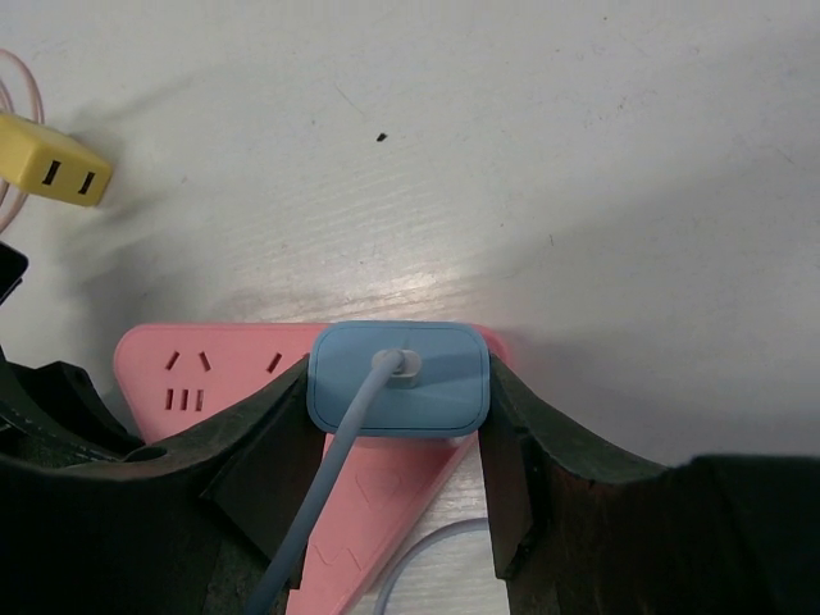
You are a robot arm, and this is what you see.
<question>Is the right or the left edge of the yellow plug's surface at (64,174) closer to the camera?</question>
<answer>left</answer>
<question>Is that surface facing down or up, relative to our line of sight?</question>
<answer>down</answer>
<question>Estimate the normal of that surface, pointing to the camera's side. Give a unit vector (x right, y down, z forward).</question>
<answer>[0.82, 0.48, -0.31]</answer>
